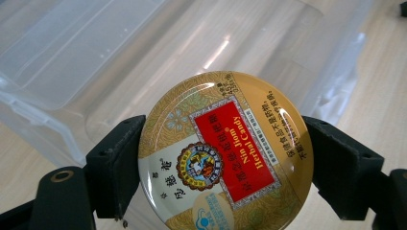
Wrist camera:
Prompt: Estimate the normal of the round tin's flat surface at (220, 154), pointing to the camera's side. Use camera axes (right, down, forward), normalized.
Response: x=0.03, y=-0.14, z=-0.99

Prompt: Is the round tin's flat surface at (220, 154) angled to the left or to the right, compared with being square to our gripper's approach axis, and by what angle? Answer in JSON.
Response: {"direction": "right", "degrees": 2}

